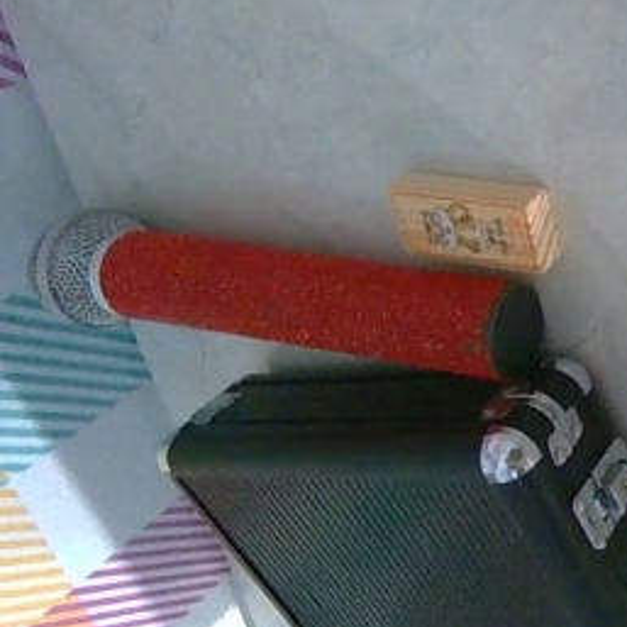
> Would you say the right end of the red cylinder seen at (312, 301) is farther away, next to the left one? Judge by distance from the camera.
no
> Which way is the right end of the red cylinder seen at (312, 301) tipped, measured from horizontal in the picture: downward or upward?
downward
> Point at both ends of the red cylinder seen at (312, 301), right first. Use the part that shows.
(541, 337) and (33, 256)
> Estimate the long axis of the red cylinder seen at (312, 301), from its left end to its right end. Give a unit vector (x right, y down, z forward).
x=0.75, y=0.13, z=-0.64
